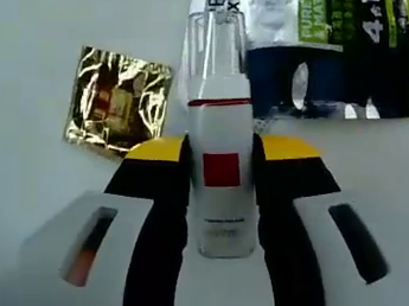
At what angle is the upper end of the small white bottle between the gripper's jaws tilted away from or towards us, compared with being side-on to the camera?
Towards by 5°.
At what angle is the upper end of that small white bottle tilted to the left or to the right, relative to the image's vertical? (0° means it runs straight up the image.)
Left by 2°.
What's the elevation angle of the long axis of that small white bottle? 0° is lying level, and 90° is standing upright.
3°.
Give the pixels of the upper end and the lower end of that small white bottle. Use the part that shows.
column 217, row 11 and column 225, row 257
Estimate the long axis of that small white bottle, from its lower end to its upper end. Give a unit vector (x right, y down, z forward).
x=-0.03, y=-0.99, z=-0.13
